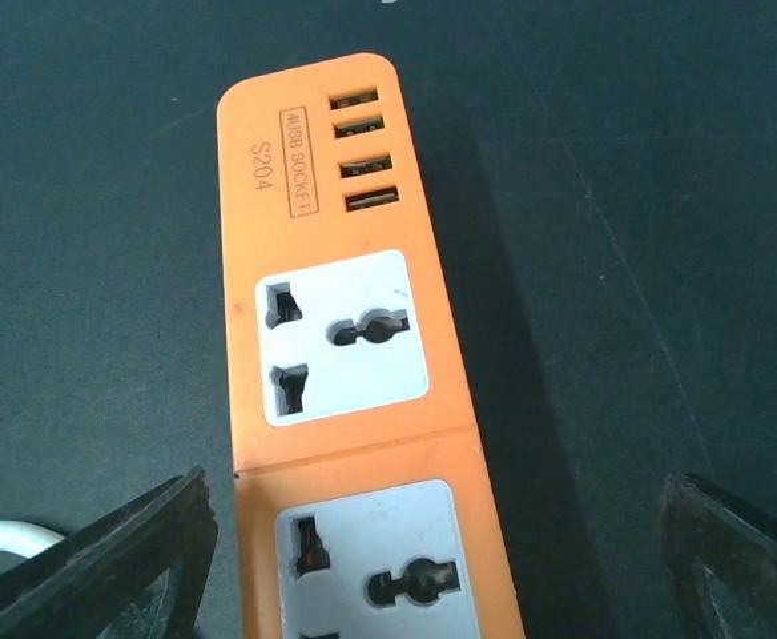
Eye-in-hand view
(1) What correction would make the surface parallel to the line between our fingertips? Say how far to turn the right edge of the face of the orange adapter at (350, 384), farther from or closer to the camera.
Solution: Turn it 4° farther from the camera.
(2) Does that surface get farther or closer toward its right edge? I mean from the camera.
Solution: Closer.
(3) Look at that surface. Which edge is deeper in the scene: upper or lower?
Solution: Upper.
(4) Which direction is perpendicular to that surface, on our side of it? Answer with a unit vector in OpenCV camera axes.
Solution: (-0.15, -0.37, -0.92)
